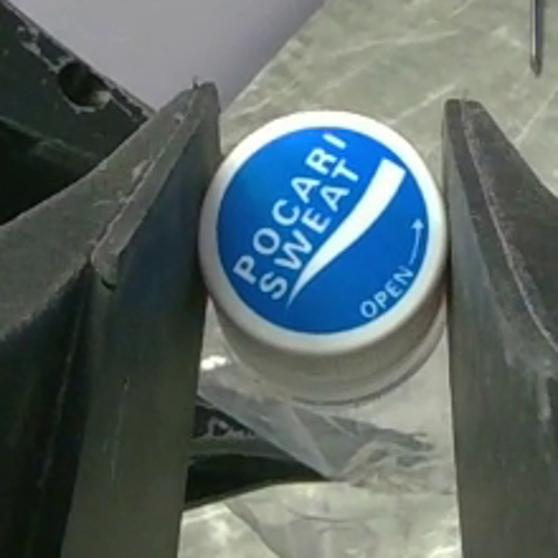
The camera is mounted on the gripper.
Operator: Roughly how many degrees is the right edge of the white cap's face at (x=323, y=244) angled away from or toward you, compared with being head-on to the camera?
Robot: 4° toward
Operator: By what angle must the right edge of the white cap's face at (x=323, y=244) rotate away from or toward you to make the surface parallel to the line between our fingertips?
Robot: turn it 2° away from me
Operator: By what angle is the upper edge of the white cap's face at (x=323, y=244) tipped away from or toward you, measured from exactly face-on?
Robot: 19° away
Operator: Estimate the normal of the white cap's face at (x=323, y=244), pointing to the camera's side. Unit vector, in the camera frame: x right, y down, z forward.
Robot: x=-0.11, y=-0.30, z=-0.95
